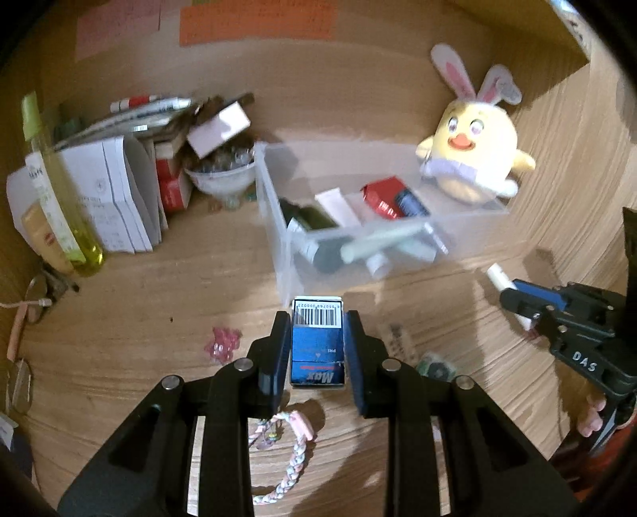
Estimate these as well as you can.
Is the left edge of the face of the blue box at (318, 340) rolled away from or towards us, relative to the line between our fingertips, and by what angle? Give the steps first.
Normal (right, down, forward): x=0.01, y=-0.59, z=-0.81
Line between the fingertips: x=1.00, y=0.01, z=0.01
Result: 0 deg
